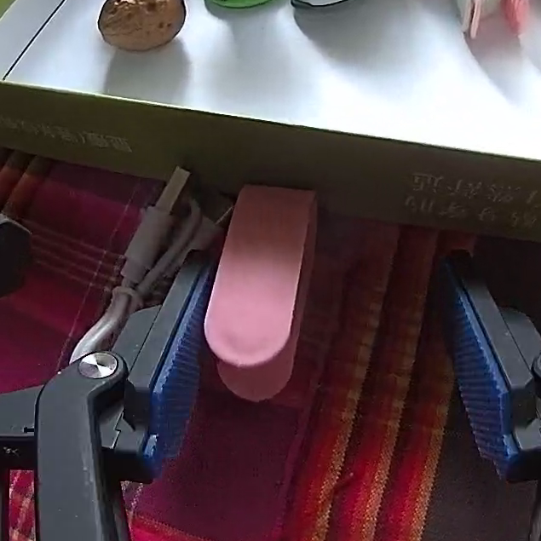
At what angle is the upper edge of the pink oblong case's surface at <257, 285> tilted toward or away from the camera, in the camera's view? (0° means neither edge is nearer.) away from the camera by 33 degrees
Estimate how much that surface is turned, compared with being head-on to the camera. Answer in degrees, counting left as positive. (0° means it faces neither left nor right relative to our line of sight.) 4
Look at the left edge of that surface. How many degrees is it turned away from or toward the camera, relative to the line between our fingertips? toward the camera by 2 degrees
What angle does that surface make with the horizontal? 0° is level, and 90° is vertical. 13 degrees
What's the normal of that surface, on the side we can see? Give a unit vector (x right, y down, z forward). [-0.04, -0.57, -0.82]
